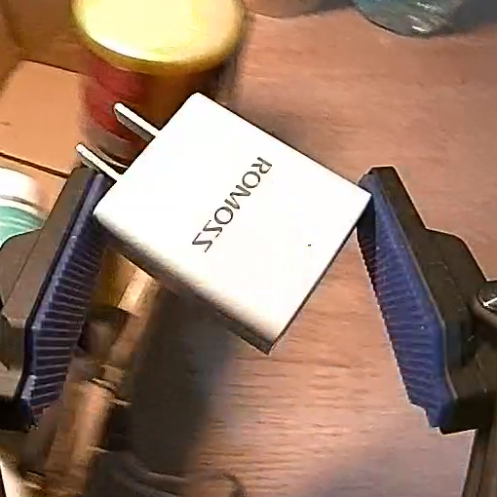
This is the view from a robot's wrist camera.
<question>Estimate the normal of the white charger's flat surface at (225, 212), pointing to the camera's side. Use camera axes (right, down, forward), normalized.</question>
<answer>(0.02, -0.26, -0.97)</answer>
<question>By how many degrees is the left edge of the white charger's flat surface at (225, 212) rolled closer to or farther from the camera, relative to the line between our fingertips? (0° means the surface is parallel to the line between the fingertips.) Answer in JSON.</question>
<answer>{"direction": "farther", "degrees": 1}</answer>
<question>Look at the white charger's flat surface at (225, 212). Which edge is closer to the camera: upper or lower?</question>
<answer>Lower</answer>
